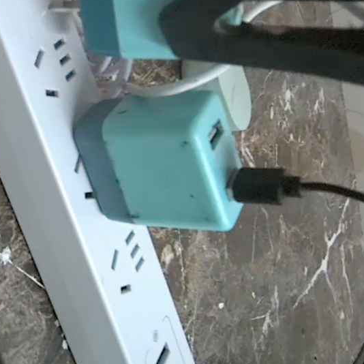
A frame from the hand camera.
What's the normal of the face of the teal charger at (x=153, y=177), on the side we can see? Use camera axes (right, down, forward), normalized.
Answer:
x=-0.32, y=0.56, z=-0.76
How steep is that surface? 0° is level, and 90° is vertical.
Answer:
88°
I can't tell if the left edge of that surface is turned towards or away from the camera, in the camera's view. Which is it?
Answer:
away
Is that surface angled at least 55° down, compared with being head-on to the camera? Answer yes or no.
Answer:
no
